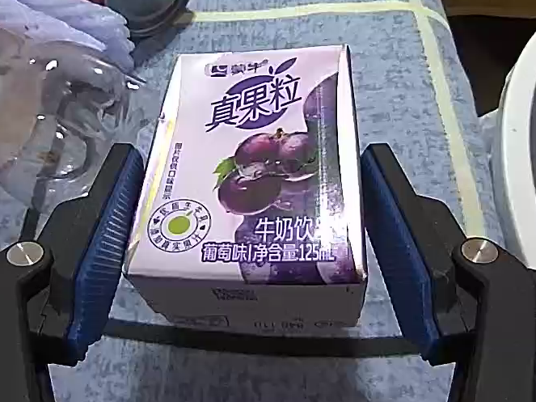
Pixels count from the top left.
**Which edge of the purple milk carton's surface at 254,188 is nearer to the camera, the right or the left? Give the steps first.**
Normal (right, down, forward): [-0.11, -0.53, -0.84]
Result: right

